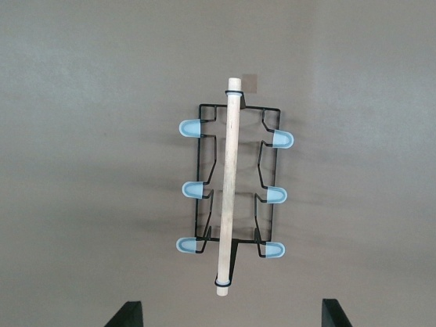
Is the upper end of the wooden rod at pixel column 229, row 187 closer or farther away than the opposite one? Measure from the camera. Closer
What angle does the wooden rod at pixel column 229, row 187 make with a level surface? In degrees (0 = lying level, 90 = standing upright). 0°
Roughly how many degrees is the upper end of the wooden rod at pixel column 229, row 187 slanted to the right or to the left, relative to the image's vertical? Right by 4°
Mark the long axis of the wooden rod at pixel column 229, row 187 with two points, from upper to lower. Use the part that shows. column 236, row 77 and column 222, row 296
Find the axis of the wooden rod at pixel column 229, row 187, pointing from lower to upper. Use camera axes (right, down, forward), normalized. x=0.06, y=-0.99, z=-0.10
